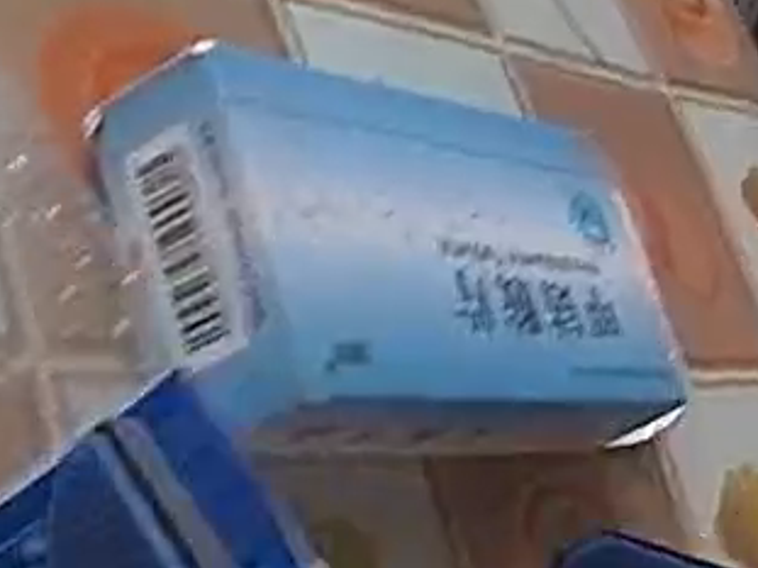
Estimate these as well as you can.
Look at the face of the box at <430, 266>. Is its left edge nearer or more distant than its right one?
nearer
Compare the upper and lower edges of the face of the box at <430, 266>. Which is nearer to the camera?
lower
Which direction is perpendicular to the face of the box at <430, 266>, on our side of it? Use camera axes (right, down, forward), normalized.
(0.68, -0.46, -0.57)
